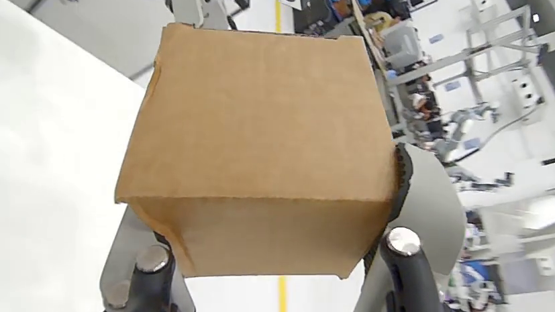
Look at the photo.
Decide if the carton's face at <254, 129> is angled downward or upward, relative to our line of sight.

Up.

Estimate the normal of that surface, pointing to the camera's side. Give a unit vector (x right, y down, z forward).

[0.04, -0.59, -0.81]

